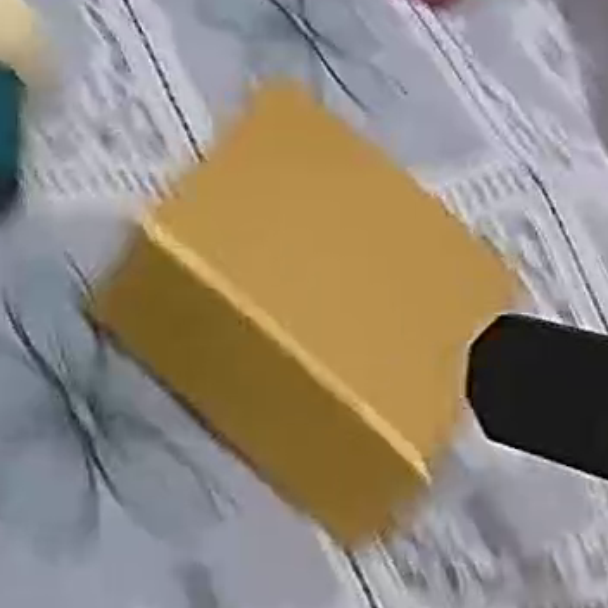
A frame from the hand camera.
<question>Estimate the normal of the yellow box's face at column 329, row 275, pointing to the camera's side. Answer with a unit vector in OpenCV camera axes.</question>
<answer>x=0.49, y=-0.58, z=-0.65</answer>
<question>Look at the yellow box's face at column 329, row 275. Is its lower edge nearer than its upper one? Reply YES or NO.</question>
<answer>YES</answer>
